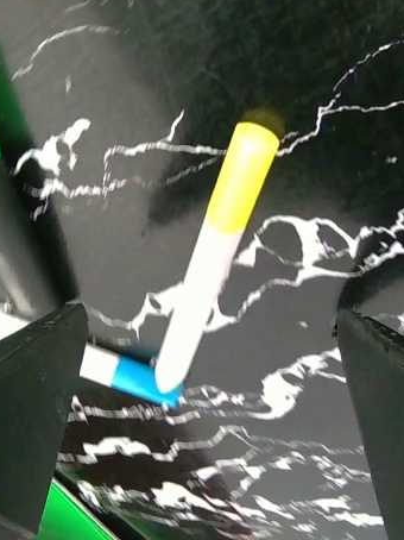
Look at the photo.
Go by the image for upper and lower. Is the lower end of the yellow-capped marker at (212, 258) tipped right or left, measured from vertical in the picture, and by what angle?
20 degrees left.
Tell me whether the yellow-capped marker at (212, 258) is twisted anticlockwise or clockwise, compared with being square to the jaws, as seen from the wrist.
Clockwise.
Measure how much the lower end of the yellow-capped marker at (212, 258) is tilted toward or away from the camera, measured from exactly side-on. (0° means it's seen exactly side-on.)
49 degrees away.
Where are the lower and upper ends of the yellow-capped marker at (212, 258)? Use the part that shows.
(164, 391) and (260, 125)
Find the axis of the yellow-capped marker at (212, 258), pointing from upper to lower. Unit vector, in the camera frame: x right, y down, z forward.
(-0.23, 0.66, 0.71)
